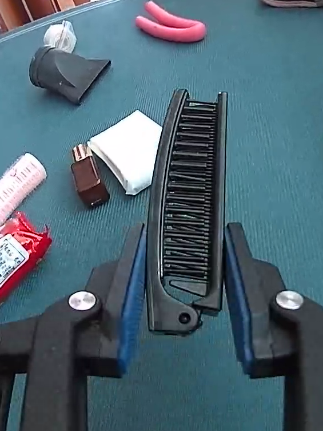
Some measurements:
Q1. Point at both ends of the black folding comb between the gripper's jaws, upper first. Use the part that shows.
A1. (195, 89) and (181, 335)

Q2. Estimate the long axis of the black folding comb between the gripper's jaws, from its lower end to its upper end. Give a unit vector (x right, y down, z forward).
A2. x=0.09, y=-0.88, z=0.47

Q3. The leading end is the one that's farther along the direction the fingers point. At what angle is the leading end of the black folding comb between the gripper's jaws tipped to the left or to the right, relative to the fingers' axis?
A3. 4° right

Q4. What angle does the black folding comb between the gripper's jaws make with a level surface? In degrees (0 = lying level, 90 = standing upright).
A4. 5°

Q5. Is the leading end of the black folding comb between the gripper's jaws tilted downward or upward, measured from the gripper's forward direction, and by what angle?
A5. 35° up

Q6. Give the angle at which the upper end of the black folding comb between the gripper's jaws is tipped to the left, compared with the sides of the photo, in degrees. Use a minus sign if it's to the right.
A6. -3

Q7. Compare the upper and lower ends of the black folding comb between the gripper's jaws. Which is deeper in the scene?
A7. Upper

